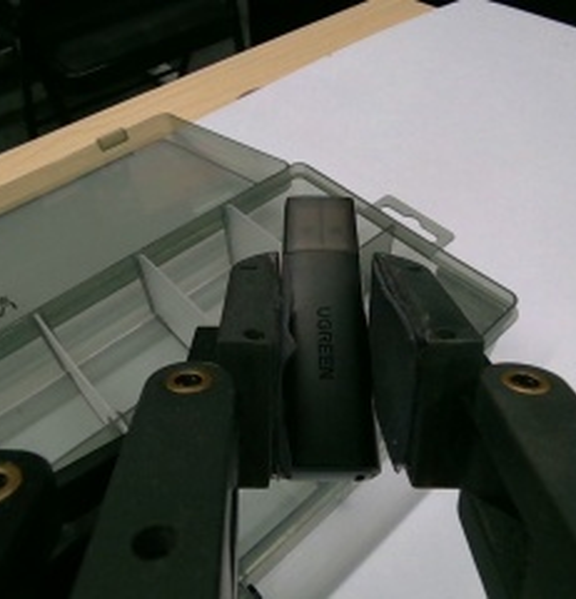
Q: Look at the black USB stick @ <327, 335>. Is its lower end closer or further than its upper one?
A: Closer
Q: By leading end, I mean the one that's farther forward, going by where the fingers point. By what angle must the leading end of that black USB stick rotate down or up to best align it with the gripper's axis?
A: Turn it 43 degrees down
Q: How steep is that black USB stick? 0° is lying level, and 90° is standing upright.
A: 11 degrees
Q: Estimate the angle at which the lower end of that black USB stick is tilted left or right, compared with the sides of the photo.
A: 4 degrees right
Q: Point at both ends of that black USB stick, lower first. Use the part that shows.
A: <335, 478> and <318, 196>
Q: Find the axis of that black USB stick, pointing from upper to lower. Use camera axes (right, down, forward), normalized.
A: [0.02, 0.87, -0.49]
